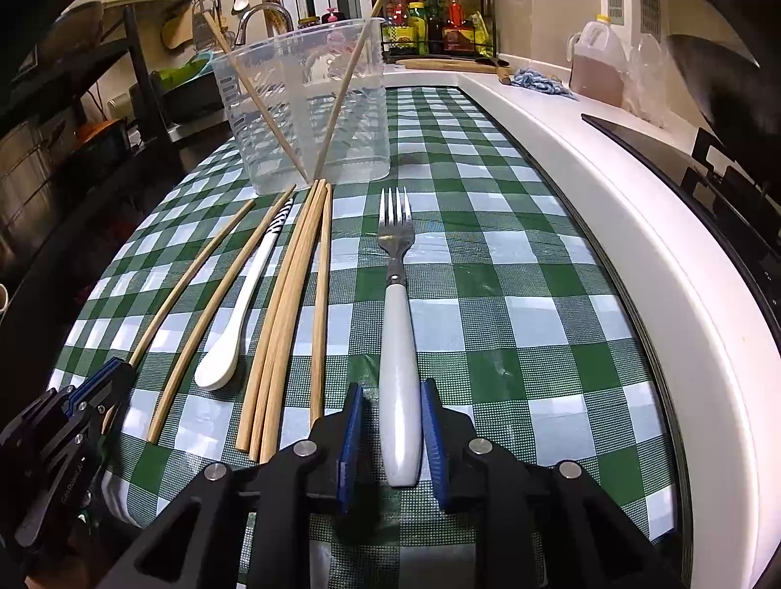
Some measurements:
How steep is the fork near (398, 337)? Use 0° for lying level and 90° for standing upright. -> 3°
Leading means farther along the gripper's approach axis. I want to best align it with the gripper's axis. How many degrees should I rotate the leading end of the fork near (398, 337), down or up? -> turn it 35° down
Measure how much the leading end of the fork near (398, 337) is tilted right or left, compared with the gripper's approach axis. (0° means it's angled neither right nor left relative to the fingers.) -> 0°
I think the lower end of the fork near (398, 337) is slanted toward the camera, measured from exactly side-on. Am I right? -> yes
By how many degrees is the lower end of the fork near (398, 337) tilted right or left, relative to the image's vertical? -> 1° right
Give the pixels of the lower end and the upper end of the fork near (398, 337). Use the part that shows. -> (399, 486) and (395, 188)
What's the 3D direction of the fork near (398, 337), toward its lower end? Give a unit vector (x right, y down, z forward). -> x=0.00, y=0.71, z=-0.70
